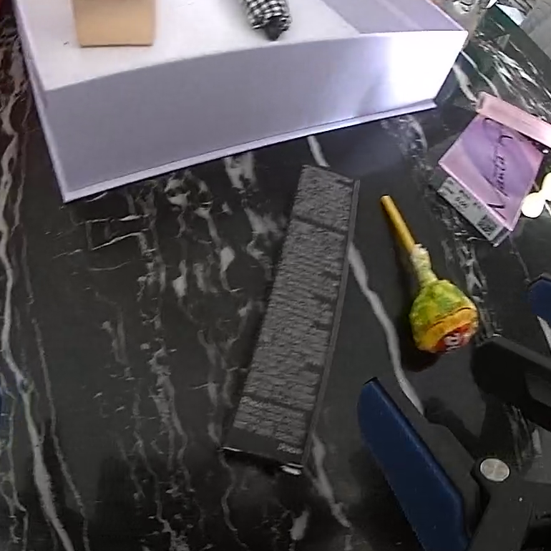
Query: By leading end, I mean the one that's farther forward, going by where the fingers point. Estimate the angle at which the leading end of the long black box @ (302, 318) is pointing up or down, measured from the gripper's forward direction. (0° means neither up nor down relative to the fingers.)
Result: 44 degrees up
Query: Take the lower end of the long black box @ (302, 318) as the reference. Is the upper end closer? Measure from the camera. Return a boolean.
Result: False
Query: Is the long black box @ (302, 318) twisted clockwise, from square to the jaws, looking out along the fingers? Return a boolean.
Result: True
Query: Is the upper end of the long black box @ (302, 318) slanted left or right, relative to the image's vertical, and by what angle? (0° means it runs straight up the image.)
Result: 13 degrees right
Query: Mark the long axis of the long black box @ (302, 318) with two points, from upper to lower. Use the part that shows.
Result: (331, 168) and (261, 465)
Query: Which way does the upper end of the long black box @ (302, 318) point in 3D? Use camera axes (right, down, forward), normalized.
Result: [0.22, -0.84, 0.50]
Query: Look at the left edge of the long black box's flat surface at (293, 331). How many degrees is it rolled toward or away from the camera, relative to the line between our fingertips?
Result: 1 degree toward
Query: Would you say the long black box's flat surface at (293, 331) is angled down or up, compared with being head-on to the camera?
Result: Up
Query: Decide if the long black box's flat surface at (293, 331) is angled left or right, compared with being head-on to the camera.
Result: Right
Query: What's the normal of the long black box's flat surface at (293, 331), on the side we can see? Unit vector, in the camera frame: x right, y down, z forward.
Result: [0.24, -0.45, -0.86]
